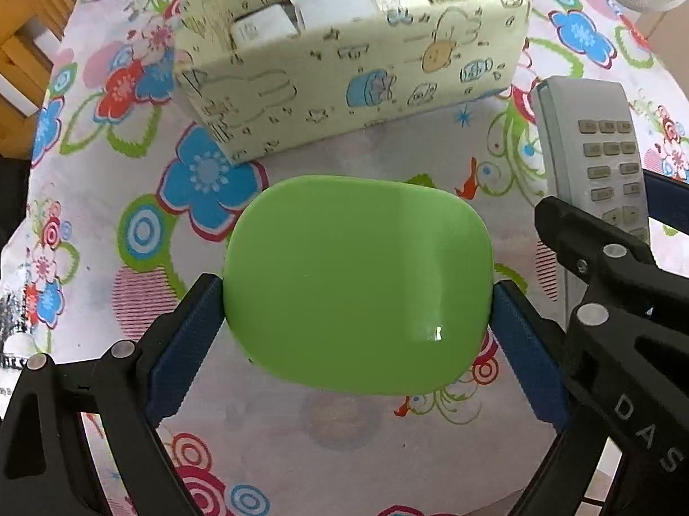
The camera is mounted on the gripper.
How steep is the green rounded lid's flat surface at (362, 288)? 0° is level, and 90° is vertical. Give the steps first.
Normal (right, down, forward): [-0.03, 0.00, -1.00]
Up: [-0.05, -0.16, -0.99]
Result: 9 deg
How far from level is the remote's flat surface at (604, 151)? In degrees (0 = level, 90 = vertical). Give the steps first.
Normal (right, down, forward): [0.02, 0.09, -1.00]
Up: [-0.05, -0.16, -0.99]
Result: 15 deg
